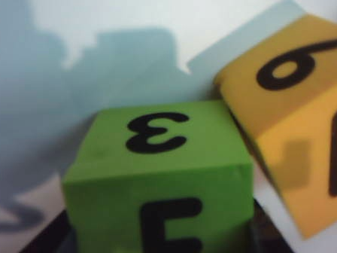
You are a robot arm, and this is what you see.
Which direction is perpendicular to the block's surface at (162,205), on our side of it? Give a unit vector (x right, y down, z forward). [0.02, 0.41, -0.91]
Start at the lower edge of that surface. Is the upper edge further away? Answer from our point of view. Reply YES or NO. NO
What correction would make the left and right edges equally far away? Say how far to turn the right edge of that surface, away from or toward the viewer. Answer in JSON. {"turn": "toward", "degrees": 1}
